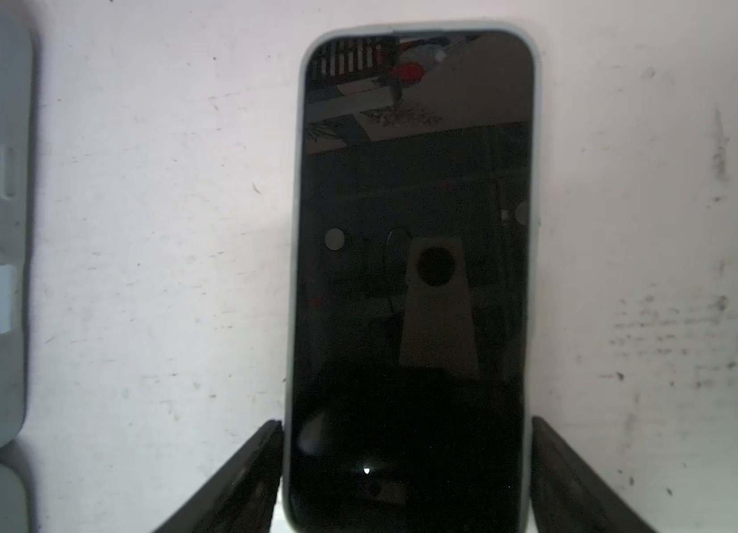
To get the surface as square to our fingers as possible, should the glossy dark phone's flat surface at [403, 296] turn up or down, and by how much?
Turn it 31 degrees down
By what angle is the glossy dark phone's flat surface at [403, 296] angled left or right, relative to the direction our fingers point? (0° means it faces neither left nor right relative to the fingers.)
4 degrees left
